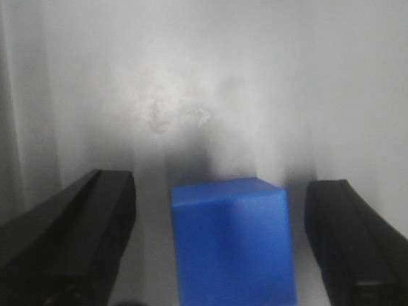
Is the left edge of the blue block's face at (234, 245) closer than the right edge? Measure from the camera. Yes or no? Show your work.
Normal (right, down, forward): (0.12, 0.01, -0.99)
Result: Yes.
